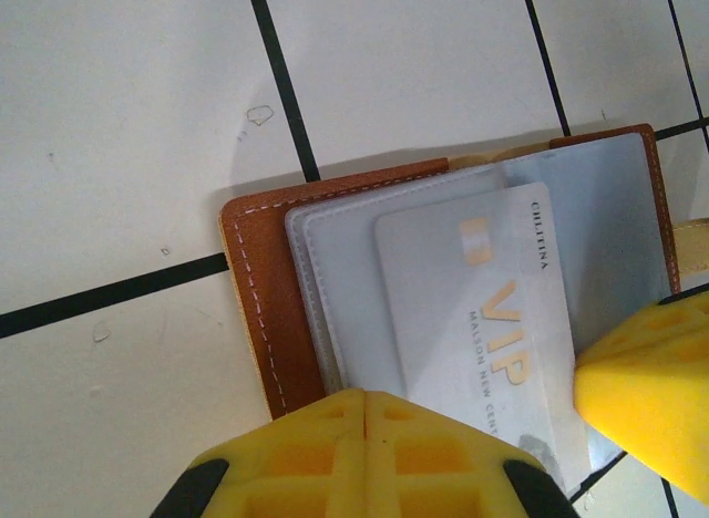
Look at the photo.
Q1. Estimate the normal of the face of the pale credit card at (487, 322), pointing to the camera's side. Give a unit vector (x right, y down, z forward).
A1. (0.42, 0.02, -0.91)

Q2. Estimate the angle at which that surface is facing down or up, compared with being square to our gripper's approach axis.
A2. 26° up

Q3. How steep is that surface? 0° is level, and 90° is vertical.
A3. 7°

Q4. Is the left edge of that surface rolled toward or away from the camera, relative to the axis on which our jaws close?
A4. toward the camera

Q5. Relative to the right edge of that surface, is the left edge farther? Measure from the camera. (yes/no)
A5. no

